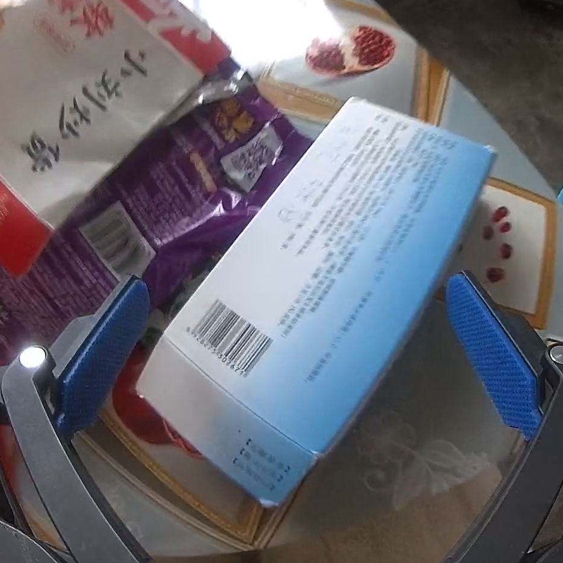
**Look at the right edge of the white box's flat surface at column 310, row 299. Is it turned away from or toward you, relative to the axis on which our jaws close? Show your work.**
Normal (right, down, forward): (-0.24, -0.29, -0.93)
Line between the fingertips: (1.00, 0.01, -0.05)
Result: toward me

